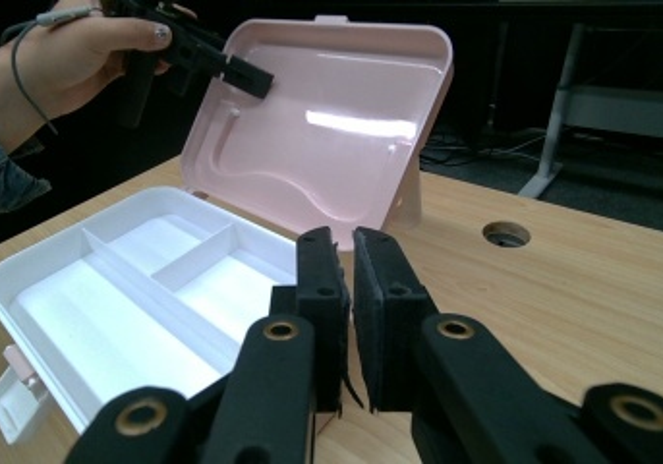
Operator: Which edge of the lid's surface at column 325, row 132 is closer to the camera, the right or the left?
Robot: Right
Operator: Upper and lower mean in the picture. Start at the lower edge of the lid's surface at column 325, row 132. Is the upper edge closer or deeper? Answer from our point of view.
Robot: Deeper
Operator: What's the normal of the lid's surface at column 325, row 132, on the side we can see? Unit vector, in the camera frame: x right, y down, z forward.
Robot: (-0.49, -0.19, -0.85)
